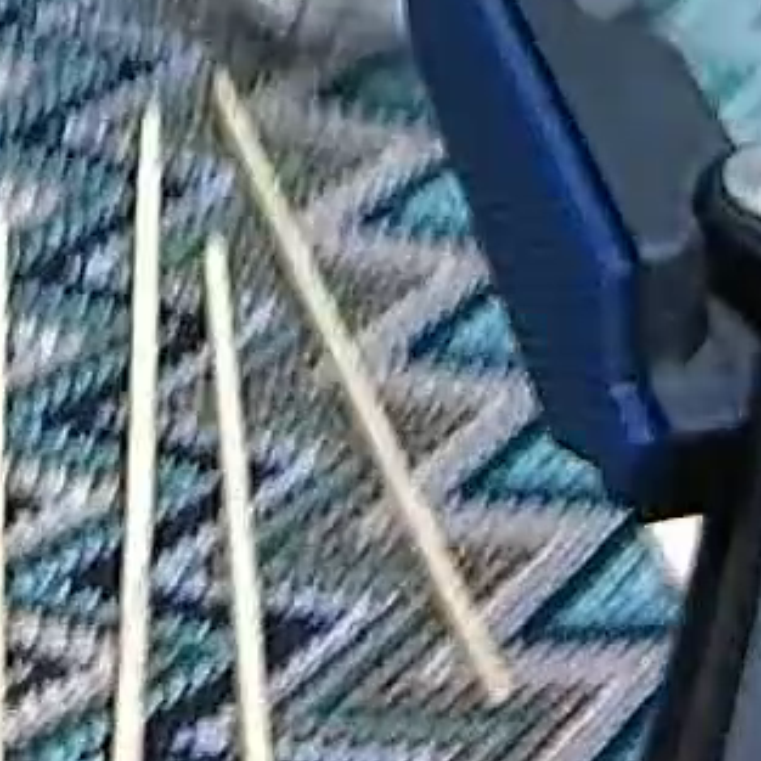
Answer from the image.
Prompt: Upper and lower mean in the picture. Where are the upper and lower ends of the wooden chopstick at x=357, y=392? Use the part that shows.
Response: x=213, y=73 and x=502, y=702

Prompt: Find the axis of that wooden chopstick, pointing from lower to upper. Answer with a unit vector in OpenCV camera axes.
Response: [-0.40, -0.87, 0.29]

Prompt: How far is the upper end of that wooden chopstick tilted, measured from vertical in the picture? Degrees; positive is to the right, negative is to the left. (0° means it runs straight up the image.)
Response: -25

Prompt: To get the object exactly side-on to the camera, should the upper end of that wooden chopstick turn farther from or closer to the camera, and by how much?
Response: turn it closer to the camera by 18 degrees

